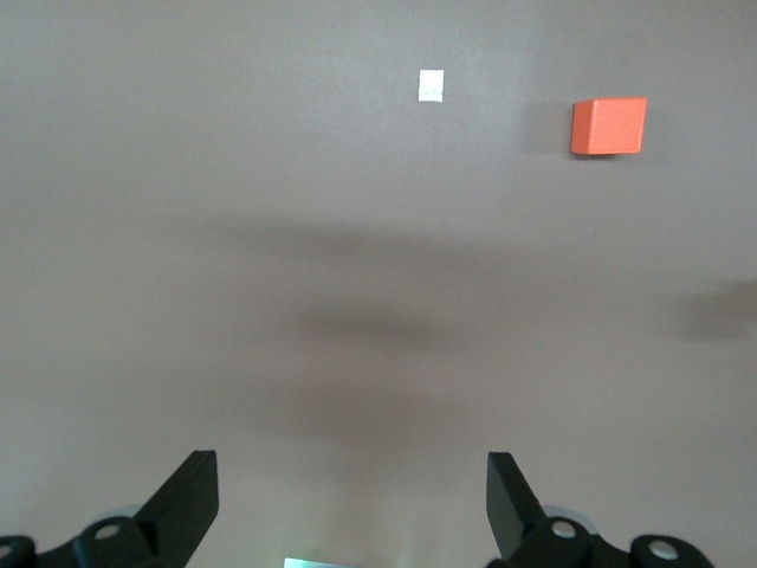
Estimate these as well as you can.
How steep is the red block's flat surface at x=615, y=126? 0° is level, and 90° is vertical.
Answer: 1 deg.
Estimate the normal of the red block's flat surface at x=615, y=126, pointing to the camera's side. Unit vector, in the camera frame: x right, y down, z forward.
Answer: [-0.03, 0.30, -0.95]
